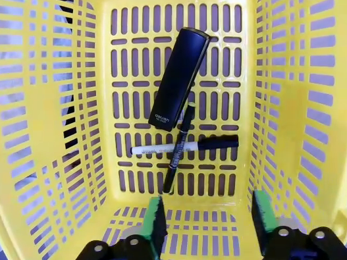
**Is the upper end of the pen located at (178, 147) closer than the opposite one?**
Yes

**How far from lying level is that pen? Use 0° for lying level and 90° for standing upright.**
0 degrees

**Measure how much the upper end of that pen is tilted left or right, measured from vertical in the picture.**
17 degrees right

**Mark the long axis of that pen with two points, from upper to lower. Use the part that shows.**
(192, 102) and (165, 192)

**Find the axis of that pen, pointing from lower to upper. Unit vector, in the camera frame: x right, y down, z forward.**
(0.27, -0.93, -0.27)

